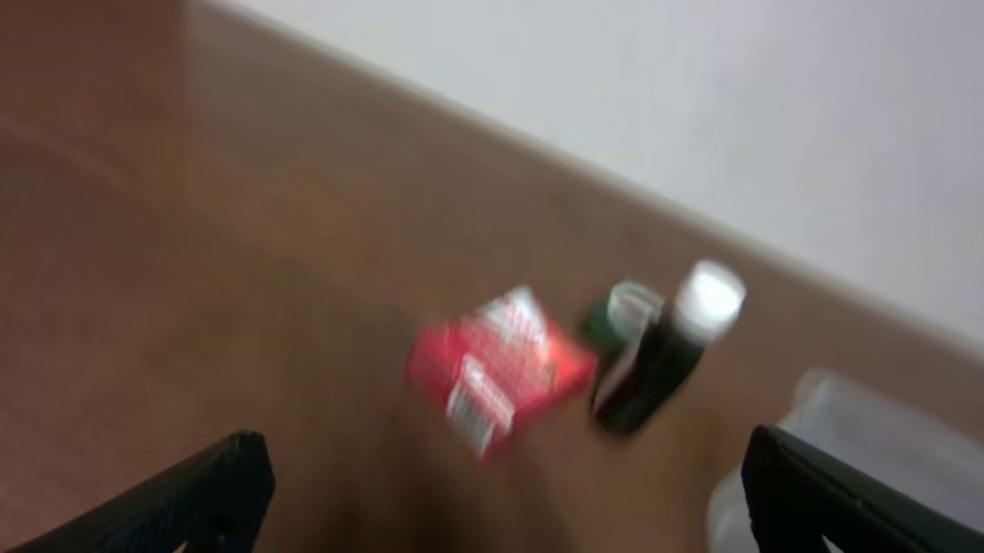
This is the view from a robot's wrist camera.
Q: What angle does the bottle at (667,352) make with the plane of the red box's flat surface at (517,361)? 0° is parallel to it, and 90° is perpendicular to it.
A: 82°
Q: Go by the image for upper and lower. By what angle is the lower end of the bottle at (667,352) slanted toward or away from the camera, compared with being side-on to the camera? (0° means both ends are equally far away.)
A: 26° away
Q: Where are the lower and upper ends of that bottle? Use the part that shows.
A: (603,427) and (733,273)
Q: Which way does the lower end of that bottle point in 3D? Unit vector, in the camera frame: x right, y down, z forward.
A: (-0.41, 0.77, 0.49)
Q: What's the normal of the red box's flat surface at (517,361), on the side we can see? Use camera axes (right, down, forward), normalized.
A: (0.35, -0.71, -0.61)
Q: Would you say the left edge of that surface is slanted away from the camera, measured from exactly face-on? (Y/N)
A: N
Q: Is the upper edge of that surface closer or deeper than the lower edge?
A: deeper
